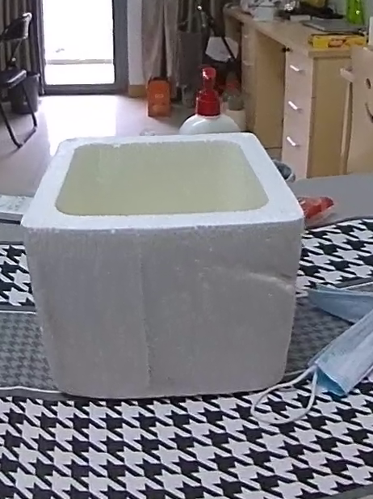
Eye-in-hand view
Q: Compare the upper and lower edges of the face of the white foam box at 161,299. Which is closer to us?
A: upper
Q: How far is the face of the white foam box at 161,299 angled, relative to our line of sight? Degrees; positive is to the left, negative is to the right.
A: -3
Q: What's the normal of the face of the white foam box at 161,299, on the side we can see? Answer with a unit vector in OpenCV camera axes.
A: [0.08, 0.54, -0.84]
